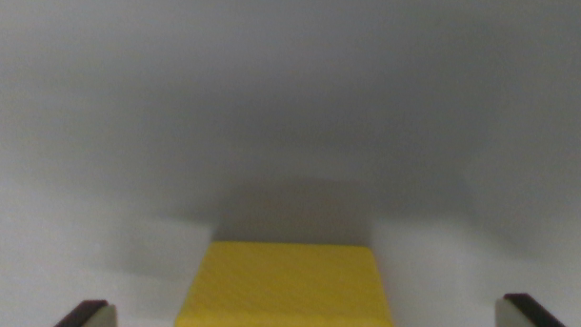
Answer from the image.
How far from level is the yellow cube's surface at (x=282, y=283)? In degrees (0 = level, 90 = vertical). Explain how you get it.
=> Normal (right, down, forward): [0.06, -0.98, -0.21]
Up: [-0.02, 0.20, -0.98]
Result: 90 degrees
